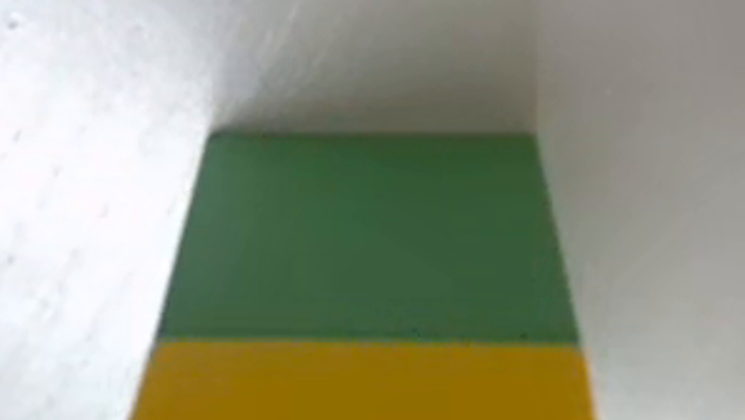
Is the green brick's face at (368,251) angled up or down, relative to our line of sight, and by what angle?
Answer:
Up by 64°.
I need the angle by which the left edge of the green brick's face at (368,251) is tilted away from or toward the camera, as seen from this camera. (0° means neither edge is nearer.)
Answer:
Toward by 2°.
